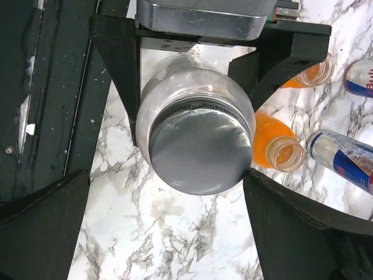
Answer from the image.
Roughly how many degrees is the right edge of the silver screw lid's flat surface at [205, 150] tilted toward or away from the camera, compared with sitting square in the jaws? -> Away by 2°
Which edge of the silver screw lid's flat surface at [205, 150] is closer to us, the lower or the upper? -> Upper
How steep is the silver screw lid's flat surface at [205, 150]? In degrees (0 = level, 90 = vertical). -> 7°
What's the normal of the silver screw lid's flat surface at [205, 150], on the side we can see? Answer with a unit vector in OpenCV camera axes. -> [0.07, 0.37, -0.93]
